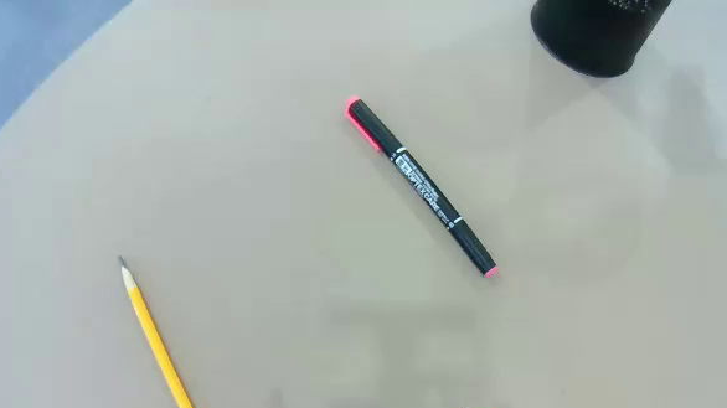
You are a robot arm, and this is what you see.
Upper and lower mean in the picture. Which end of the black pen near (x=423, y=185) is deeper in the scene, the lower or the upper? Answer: the upper end
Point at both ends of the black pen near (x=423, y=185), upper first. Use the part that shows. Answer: (x=347, y=101) and (x=495, y=274)
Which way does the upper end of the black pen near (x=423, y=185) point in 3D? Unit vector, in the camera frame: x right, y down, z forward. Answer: (-0.60, -0.74, 0.31)
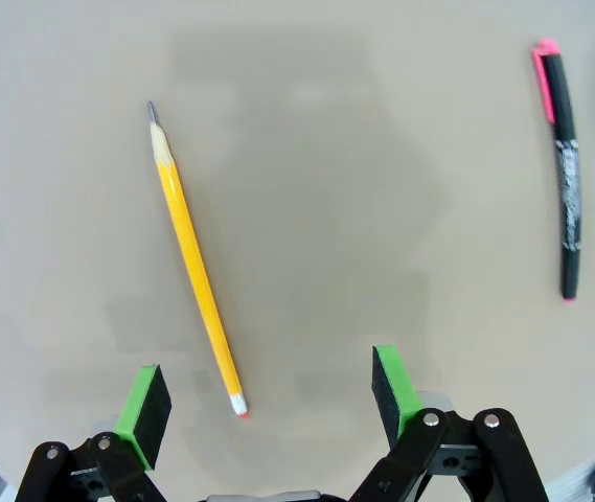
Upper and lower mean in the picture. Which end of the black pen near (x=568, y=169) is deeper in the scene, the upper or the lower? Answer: the lower end
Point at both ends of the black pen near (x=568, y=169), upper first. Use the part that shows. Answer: (x=542, y=40) and (x=569, y=300)
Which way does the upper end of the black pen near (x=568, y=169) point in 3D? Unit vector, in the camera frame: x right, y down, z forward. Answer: (-0.29, -0.90, -0.33)
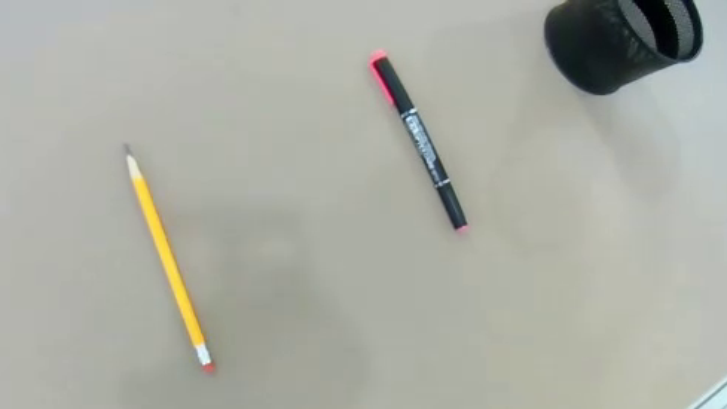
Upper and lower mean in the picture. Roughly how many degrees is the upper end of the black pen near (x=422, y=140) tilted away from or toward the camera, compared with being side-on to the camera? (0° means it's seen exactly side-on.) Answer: 5 degrees away from the camera
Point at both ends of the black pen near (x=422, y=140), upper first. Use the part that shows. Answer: (x=375, y=52) and (x=464, y=231)
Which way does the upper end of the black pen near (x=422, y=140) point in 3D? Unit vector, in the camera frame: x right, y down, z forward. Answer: (-0.43, -0.90, 0.02)
